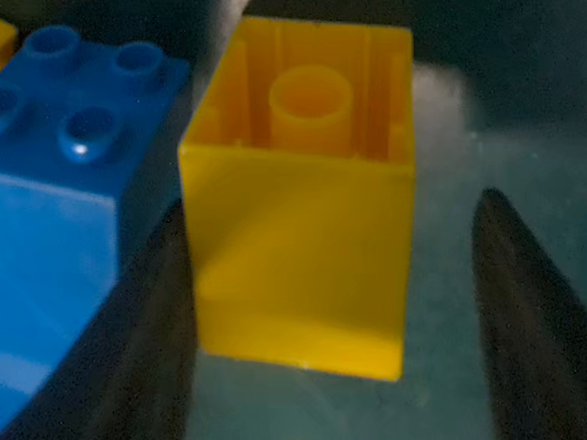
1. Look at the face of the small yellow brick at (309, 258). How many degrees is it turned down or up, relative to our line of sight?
44° down.
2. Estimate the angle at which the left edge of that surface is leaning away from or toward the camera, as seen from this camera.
7° away.
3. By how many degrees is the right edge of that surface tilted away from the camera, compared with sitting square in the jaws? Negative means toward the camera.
-4
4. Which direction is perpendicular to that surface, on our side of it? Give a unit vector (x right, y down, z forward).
(-0.11, 0.66, -0.74)
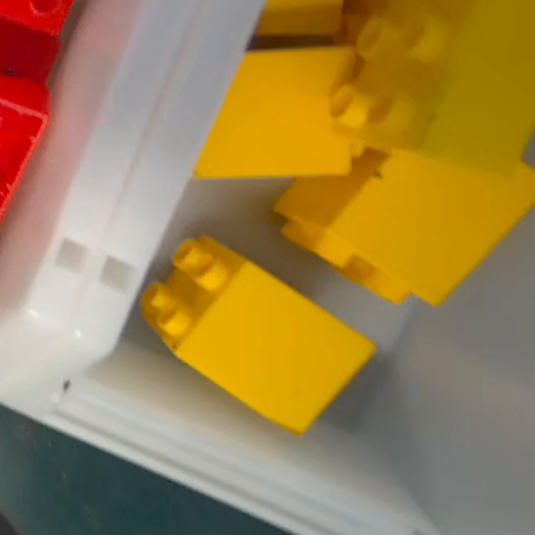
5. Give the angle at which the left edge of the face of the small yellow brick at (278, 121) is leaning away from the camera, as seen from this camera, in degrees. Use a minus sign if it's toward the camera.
-24
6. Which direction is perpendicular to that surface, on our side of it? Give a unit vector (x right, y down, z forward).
(0.39, 0.26, -0.88)
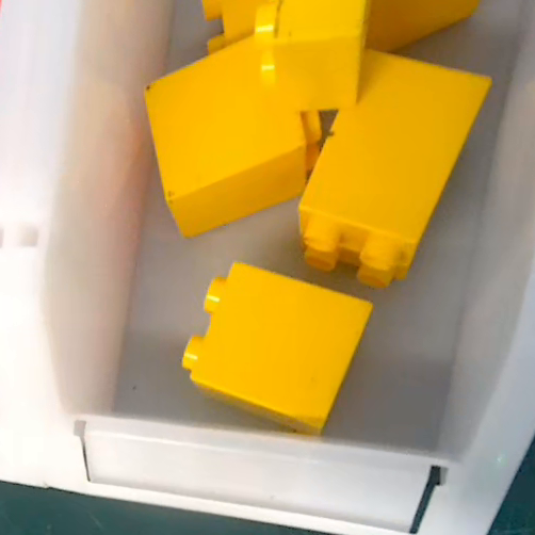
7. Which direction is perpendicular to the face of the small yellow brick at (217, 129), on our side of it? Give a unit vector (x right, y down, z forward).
(-0.04, -0.28, -0.96)
